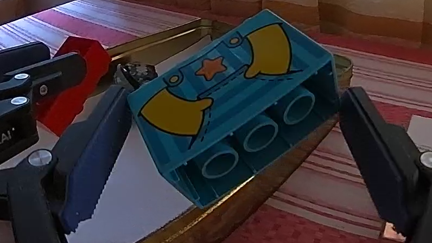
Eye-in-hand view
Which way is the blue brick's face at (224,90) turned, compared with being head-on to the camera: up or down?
up
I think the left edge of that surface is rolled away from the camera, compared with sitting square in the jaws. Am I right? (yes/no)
yes
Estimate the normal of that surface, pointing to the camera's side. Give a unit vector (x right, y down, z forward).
x=-0.30, y=-0.50, z=-0.81
